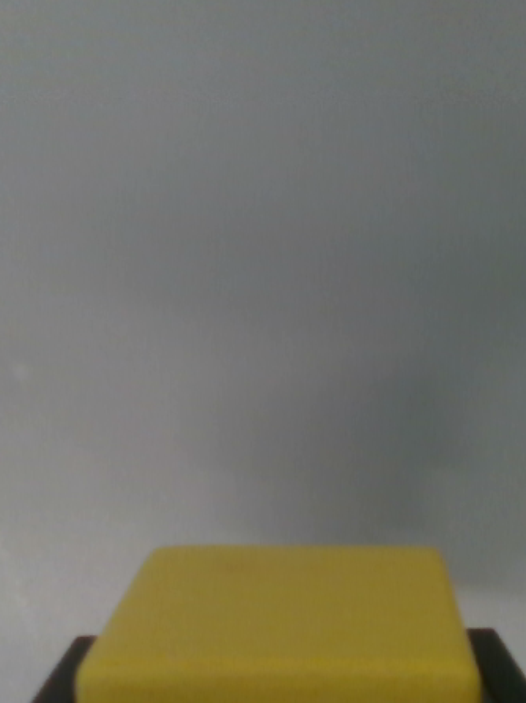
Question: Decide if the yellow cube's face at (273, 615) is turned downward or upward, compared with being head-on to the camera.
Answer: up

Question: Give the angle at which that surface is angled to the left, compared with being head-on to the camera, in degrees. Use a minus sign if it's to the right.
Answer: 2

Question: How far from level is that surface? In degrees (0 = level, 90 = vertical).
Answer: 87 deg

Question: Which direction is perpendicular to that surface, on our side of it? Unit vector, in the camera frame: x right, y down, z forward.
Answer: x=-0.02, y=-0.98, z=-0.21

